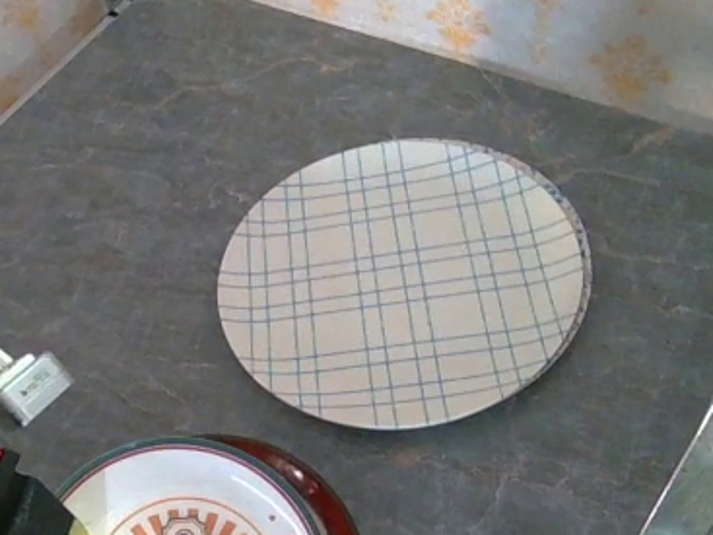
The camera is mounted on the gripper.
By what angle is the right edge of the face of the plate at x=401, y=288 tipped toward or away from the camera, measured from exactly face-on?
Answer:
Toward the camera by 3°
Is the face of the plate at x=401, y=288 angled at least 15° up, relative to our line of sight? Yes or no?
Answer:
Yes
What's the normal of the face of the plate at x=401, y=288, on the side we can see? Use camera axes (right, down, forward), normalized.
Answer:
x=-0.09, y=-0.61, z=-0.78
